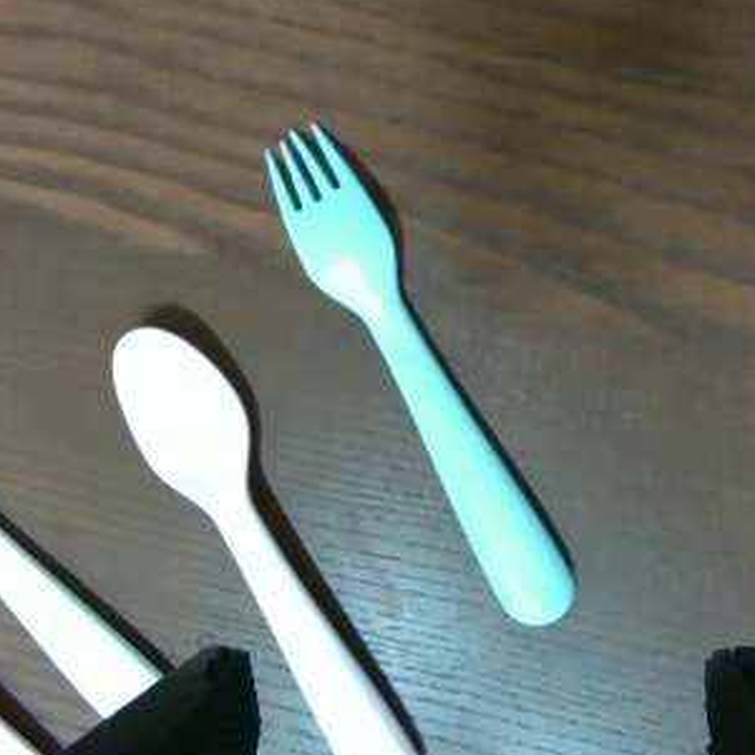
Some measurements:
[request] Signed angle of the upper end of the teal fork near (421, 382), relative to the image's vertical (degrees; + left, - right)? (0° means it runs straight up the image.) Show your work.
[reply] Ends: upper (282, 137); lower (555, 619)
Result: 30
